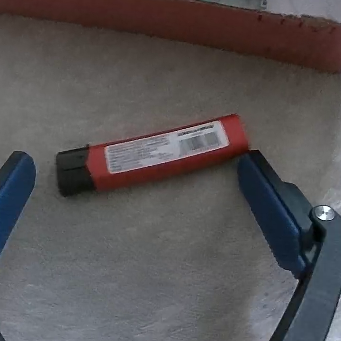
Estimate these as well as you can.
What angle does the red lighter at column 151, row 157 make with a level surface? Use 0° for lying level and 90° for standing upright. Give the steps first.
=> Ends: right column 245, row 132; left column 56, row 176
Axis, left to right (right, down, forward): (0.97, -0.23, 0.08)
Up: (0.01, -0.29, -0.96)
Result: 0°.
